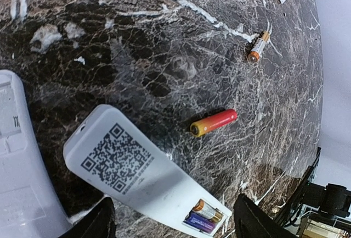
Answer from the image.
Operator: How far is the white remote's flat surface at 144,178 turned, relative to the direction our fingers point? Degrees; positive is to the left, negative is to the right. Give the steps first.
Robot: Normal (right, down, forward): (0.59, 0.17, -0.79)
Fingers: (-0.02, -0.46, 0.89)
Result: -37
